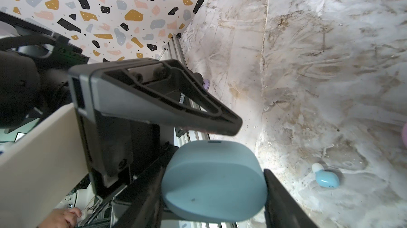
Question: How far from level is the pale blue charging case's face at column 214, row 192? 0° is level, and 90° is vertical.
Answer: 52°

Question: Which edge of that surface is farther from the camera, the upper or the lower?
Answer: lower

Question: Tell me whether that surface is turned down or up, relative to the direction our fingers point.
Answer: up

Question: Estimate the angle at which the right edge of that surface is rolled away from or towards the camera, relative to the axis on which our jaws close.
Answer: towards by 3°

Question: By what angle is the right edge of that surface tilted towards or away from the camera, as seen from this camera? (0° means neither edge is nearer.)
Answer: towards by 3°

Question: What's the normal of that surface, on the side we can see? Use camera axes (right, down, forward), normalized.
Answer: x=-0.11, y=0.31, z=-0.95

